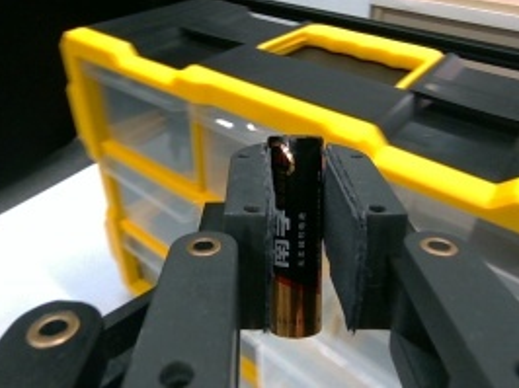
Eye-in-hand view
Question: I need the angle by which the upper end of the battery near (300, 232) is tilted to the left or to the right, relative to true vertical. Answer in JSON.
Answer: {"direction": "left", "degrees": 6}

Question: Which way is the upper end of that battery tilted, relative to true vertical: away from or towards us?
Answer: away

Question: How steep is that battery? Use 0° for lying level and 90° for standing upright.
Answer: 55°

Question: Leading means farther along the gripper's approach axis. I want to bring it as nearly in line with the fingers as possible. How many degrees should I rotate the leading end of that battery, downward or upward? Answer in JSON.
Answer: {"turn": "down", "degrees": 70}

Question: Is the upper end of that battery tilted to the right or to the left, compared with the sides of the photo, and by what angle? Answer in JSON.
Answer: {"direction": "none", "degrees": 0}

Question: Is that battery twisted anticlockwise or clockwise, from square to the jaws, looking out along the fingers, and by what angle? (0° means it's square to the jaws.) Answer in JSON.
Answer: {"direction": "none", "degrees": 0}

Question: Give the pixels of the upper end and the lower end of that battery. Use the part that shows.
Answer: (300, 137) and (300, 336)

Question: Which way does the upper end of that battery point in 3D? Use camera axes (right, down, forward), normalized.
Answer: x=0.00, y=-1.00, z=-0.06

